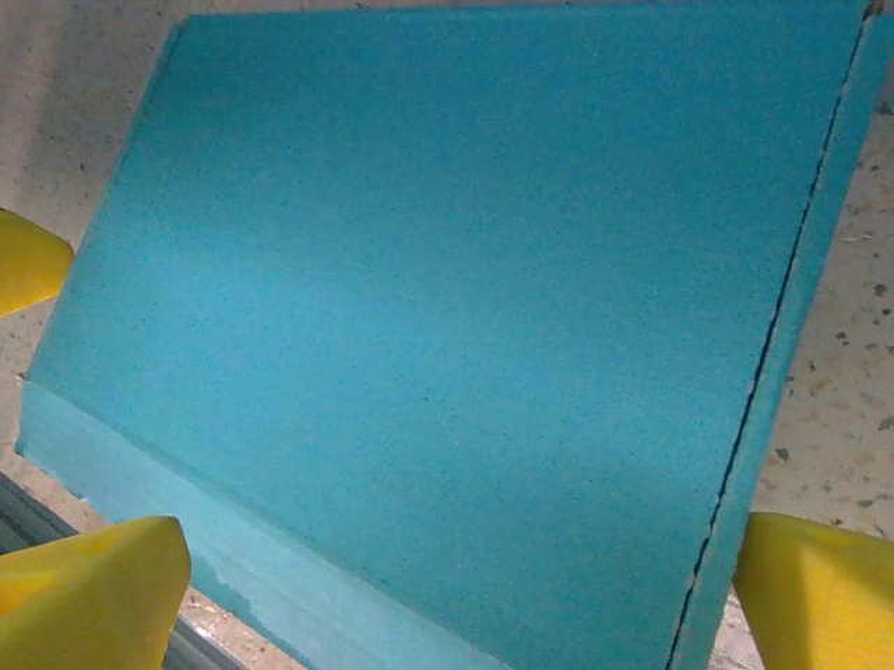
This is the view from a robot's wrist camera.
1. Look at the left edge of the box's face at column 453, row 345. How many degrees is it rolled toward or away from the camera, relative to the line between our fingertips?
23° away
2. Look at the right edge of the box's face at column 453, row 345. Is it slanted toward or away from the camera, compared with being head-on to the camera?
toward
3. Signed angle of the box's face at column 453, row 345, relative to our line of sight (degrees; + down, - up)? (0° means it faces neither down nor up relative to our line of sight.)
-16
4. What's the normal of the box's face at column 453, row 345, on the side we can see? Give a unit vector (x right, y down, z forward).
x=-0.41, y=-0.27, z=-0.87
